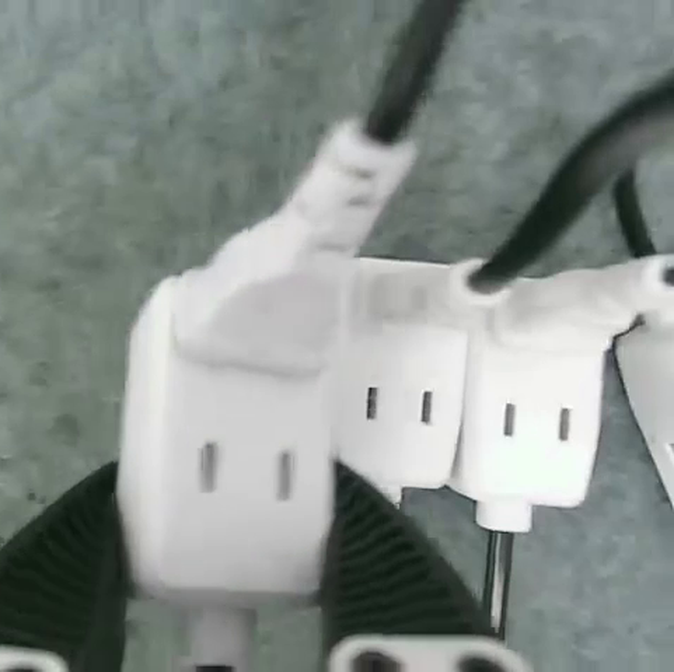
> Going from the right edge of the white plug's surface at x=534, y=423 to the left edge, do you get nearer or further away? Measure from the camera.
nearer
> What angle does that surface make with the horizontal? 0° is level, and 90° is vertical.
2 degrees
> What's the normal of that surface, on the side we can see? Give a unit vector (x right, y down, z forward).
x=0.13, y=0.03, z=-0.99
